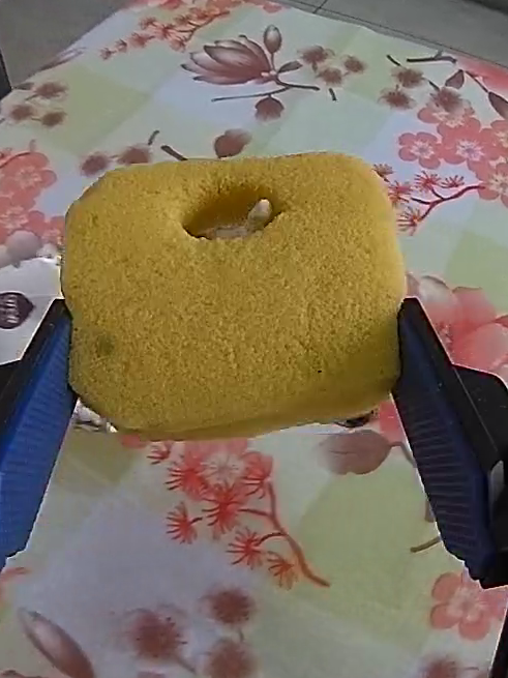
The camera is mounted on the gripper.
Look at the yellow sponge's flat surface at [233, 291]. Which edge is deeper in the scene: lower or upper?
Upper.
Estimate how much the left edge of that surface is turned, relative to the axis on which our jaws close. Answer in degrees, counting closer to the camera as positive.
-2
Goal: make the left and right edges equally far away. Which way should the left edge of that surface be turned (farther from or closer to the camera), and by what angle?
Turn it closer to the camera by 2 deg.
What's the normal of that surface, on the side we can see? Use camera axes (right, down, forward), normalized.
x=0.00, y=-0.30, z=-0.96
